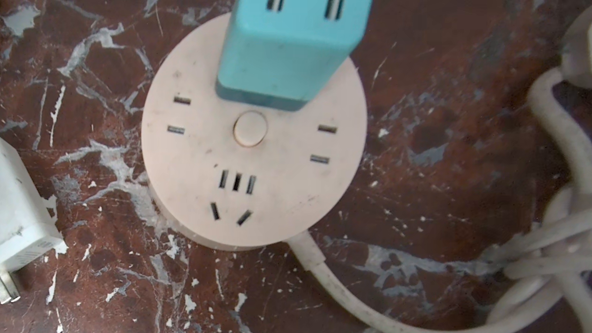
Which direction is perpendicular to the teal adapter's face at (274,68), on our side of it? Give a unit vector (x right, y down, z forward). (-0.16, 0.93, -0.34)
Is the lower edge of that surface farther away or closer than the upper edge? farther away
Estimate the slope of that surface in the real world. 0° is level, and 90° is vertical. 89 degrees
